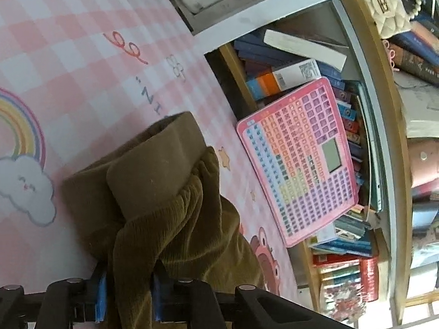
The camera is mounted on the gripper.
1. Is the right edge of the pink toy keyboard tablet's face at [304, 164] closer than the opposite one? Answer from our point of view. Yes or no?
no
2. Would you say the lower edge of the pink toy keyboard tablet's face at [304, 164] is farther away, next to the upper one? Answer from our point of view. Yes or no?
yes
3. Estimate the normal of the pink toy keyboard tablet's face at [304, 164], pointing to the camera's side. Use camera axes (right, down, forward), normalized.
[0.25, 0.34, -0.91]
